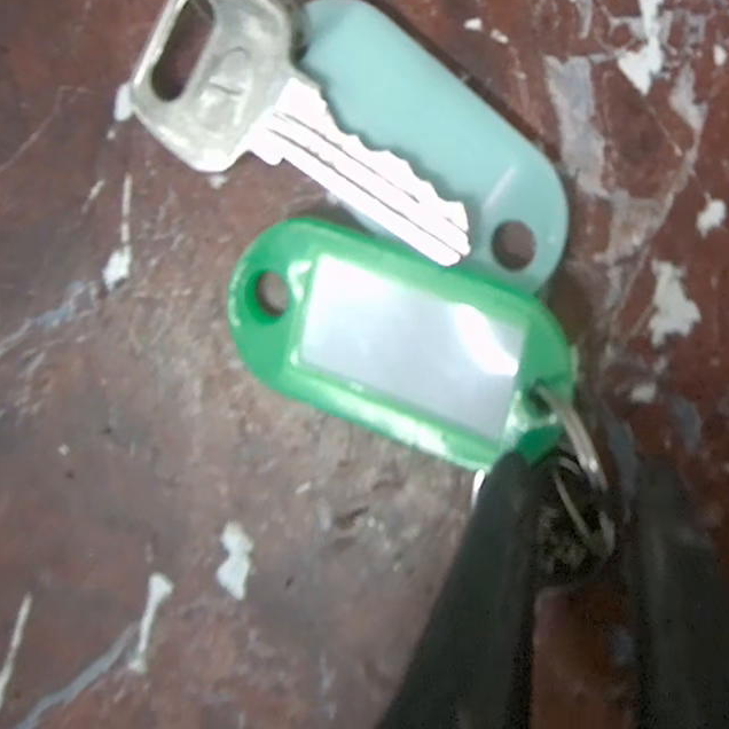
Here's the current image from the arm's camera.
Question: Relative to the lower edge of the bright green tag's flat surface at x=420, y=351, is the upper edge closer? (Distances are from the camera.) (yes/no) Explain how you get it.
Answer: Normal (right, down, forward): [-0.40, 0.29, -0.87]
Result: Yes.

